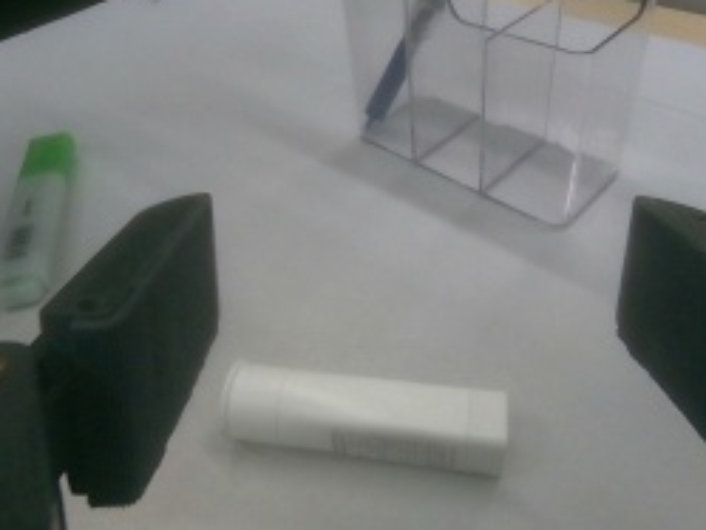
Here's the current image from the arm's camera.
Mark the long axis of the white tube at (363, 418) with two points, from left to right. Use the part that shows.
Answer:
(222, 397) and (506, 439)
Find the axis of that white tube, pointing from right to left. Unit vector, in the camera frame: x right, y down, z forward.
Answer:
[-0.98, -0.11, 0.16]
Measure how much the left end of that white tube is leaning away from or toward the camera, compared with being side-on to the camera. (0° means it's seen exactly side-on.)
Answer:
7° away from the camera
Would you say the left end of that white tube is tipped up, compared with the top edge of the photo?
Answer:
Yes
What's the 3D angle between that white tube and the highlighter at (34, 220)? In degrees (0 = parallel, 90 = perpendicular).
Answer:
65°
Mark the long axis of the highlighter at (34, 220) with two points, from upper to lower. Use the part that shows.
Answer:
(57, 131) and (11, 312)
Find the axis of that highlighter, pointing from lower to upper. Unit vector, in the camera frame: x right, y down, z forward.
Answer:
[-0.24, -0.68, 0.69]
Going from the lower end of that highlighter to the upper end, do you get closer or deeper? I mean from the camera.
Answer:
Deeper
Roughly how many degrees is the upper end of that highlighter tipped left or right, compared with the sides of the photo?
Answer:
14° right
